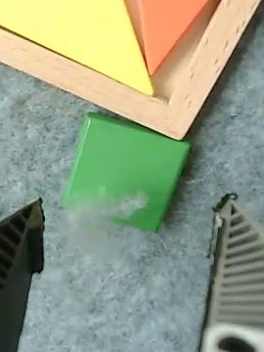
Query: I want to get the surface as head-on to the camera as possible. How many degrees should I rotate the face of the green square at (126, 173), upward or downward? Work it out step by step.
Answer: Normal (right, down, forward): (-0.02, 0.40, -0.92)
Result: turn it 23 deg up
